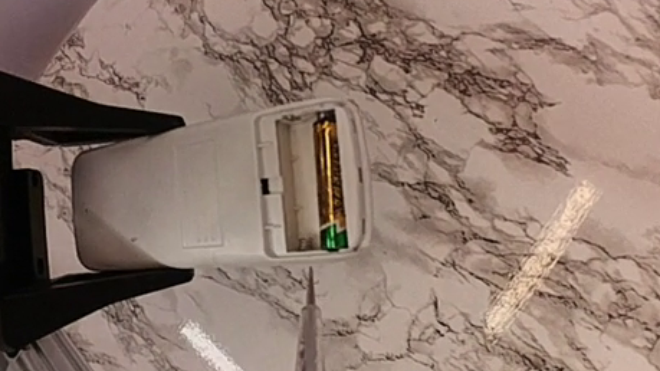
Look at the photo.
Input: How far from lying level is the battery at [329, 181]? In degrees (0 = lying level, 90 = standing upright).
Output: 13 degrees
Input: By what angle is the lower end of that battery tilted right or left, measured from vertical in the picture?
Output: right by 4 degrees
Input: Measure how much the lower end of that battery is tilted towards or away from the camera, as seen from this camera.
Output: towards the camera by 5 degrees
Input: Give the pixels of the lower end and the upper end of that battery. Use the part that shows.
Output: [335, 251] and [324, 111]
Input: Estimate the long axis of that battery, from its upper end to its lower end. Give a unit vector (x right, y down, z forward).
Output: [0.08, 0.99, -0.08]
